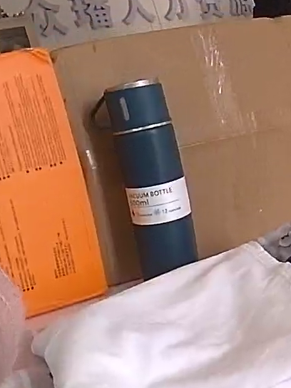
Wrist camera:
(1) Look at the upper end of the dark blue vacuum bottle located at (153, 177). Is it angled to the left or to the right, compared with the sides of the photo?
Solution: Left
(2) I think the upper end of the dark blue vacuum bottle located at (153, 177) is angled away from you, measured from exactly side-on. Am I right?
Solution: Nope
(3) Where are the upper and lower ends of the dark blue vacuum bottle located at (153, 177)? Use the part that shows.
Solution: (128, 82) and (172, 274)
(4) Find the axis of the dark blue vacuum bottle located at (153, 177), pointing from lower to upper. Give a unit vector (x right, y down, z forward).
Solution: (-0.21, -0.96, -0.17)
